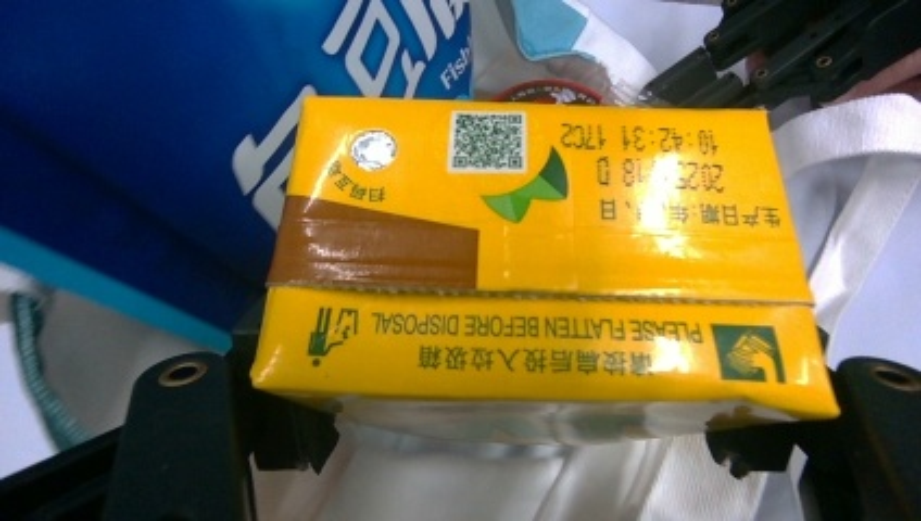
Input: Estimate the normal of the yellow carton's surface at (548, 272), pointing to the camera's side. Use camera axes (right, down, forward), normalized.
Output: (-0.02, -0.33, -0.94)
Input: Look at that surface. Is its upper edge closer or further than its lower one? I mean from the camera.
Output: further
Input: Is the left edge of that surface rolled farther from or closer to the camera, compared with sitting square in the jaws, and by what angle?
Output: 1 degree farther
